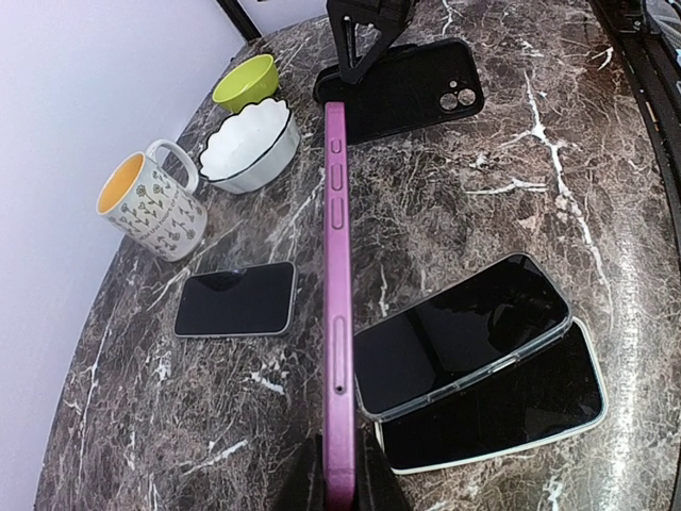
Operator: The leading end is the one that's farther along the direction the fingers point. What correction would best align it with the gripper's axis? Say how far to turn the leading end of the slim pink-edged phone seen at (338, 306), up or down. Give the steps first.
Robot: Ends: upper (334, 102); lower (340, 510)
Axis, lower to upper (right, down, forward): (-0.02, -0.87, 0.50)
Fingers: (-0.02, -0.40, 0.92)
Result: turn it 36 deg down
